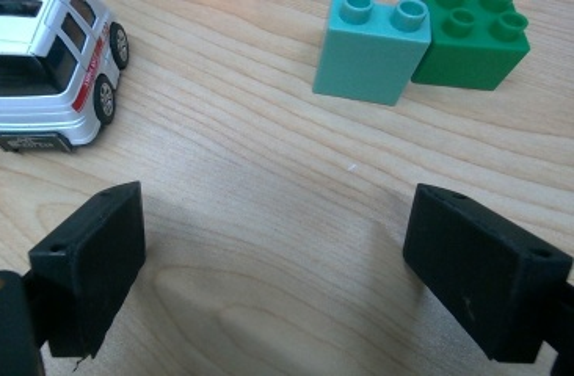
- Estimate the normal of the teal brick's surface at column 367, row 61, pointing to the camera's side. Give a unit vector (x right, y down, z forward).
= x=-0.14, y=0.87, z=-0.48
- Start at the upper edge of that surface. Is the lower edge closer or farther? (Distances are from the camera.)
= farther
